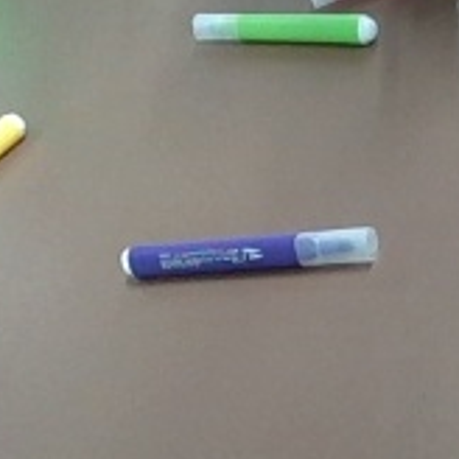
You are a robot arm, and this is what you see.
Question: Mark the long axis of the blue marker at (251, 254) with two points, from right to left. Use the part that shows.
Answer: (377, 244) and (121, 264)

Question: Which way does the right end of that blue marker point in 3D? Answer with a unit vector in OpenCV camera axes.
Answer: (0.87, -0.09, -0.48)

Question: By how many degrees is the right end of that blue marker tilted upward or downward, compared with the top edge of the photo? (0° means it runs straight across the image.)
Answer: 4 degrees up

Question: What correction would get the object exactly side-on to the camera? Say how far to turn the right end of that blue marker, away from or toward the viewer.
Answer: Turn it 28 degrees away from the viewer

